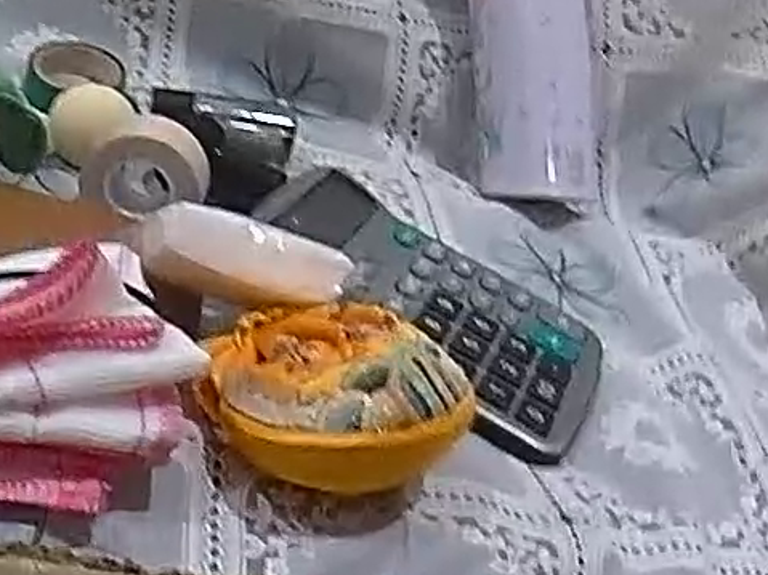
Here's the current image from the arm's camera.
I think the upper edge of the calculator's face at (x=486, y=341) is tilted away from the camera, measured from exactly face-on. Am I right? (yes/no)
Yes
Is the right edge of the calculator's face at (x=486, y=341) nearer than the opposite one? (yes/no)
No
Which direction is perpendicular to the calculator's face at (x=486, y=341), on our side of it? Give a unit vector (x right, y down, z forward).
x=0.36, y=-0.81, z=-0.46
